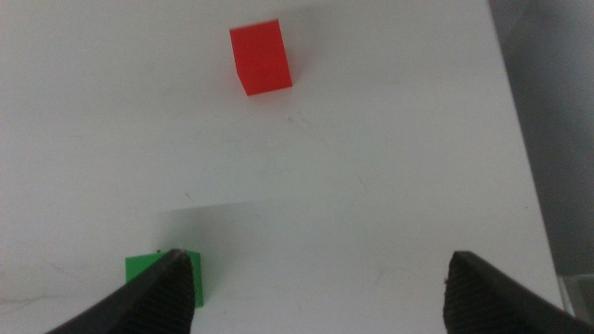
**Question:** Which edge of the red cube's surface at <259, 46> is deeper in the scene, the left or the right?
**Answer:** the left edge

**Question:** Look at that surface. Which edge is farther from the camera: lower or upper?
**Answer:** the upper edge

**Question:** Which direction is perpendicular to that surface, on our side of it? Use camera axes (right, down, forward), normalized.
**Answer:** x=-0.09, y=-0.16, z=-0.98

